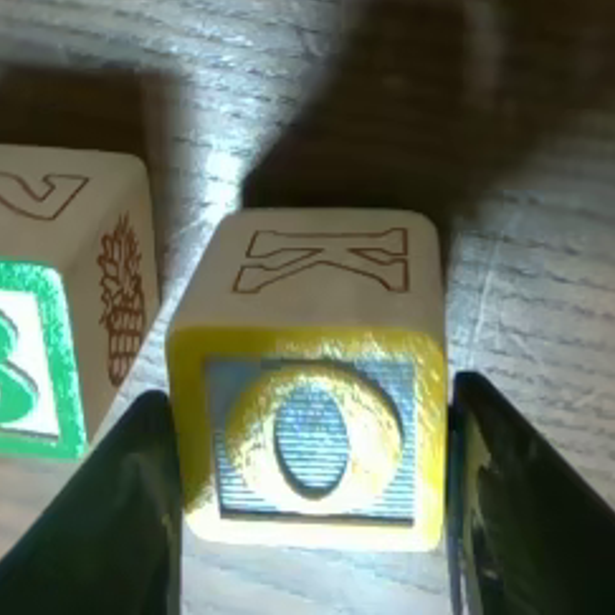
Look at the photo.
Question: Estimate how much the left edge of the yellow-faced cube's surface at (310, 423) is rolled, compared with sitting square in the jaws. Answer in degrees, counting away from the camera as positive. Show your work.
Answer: Normal (right, down, forward): x=-0.09, y=0.44, z=-0.89
Line between the fingertips: x=1.00, y=0.01, z=0.01
Result: 5

